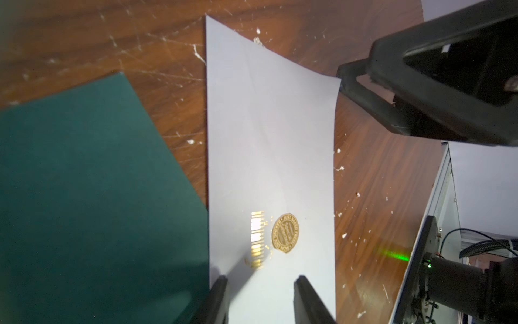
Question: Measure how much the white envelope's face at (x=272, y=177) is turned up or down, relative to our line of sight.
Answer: 0°

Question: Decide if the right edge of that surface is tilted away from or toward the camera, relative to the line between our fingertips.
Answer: Away

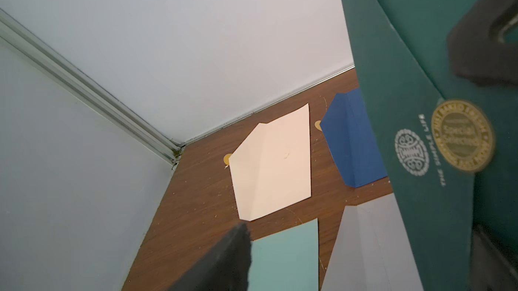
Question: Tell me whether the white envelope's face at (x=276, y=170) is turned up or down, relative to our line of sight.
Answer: Up

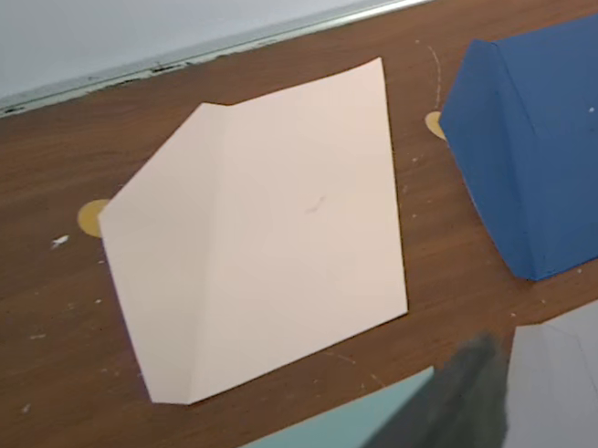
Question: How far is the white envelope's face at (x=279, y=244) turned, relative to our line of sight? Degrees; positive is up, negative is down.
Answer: 36

